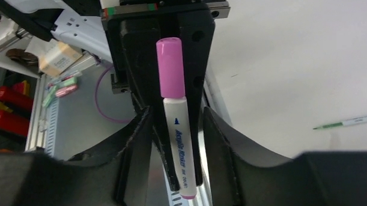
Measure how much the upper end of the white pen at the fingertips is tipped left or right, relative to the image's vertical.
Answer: 8° left
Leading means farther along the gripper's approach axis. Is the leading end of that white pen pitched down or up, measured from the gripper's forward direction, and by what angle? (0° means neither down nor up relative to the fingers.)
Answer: 69° up
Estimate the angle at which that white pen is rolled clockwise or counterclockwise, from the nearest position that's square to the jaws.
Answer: 6° counterclockwise
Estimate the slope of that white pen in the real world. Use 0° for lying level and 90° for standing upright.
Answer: 55°
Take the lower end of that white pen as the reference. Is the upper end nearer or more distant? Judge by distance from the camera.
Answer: nearer
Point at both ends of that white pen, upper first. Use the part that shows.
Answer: column 166, row 38 and column 189, row 199
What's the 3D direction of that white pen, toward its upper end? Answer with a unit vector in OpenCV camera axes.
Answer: (-0.10, -0.82, -0.57)
